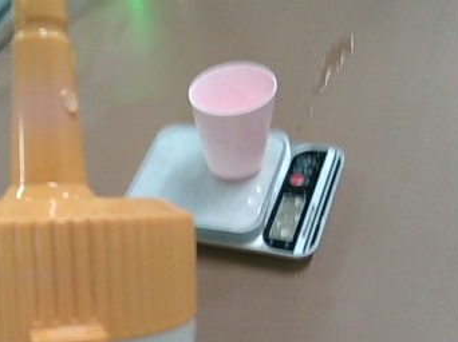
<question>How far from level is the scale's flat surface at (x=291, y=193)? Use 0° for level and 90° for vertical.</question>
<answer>6°</answer>
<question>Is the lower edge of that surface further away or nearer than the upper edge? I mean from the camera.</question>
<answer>Nearer</answer>
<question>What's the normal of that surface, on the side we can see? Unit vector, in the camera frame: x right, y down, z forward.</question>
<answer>x=0.01, y=-0.72, z=-0.69</answer>
